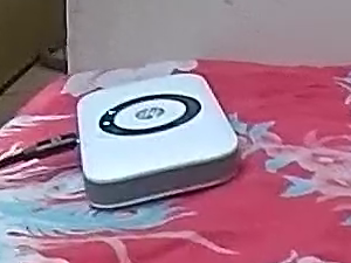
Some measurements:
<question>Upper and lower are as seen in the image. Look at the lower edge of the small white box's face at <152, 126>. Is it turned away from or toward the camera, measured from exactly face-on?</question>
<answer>toward</answer>
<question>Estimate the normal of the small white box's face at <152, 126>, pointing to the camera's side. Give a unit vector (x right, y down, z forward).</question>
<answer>(-0.06, -0.90, -0.43)</answer>
